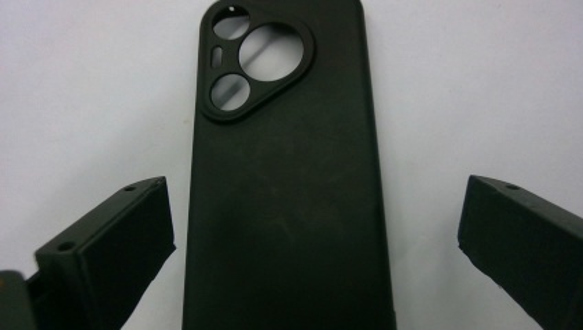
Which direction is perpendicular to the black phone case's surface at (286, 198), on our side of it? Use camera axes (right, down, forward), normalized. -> [-0.14, -0.25, -0.96]
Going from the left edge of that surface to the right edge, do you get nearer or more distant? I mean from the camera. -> Nearer
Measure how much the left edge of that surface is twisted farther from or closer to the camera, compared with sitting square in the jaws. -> Farther from the camera by 8 degrees
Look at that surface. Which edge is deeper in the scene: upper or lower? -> The upper edge
